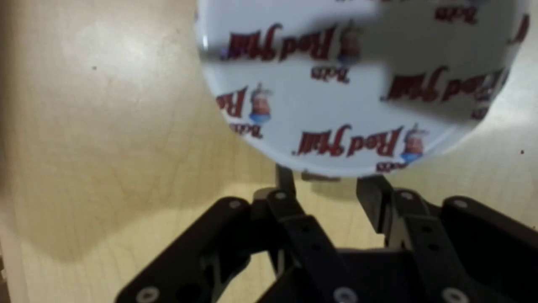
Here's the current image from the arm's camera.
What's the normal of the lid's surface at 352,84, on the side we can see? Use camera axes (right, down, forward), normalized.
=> [-0.09, 0.32, -0.94]
